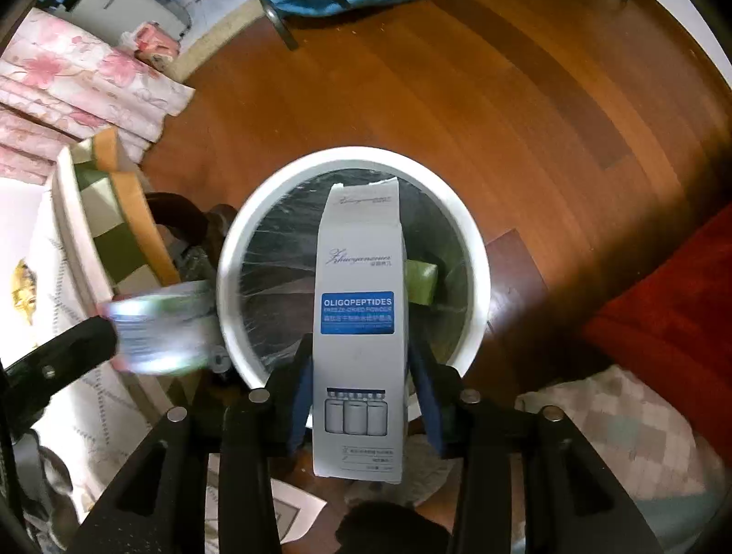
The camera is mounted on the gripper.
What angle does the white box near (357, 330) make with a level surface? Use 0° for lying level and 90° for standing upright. 14 deg
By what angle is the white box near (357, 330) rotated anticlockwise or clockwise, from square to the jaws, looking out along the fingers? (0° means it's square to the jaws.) 0 deg
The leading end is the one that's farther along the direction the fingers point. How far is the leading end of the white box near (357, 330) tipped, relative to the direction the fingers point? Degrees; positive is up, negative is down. 58
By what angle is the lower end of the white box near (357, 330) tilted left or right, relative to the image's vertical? 0 deg
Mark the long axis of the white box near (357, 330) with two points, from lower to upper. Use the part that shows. (356, 482) and (359, 177)
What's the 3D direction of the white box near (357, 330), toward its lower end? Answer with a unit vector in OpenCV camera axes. (0.00, 0.96, -0.28)
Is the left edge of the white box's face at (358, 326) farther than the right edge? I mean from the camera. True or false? true
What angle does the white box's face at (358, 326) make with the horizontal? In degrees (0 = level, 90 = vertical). 14 deg
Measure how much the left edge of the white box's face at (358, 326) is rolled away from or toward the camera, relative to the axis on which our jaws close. away by 13 deg
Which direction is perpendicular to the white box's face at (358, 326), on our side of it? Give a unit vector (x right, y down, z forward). (-0.21, -0.27, -0.94)
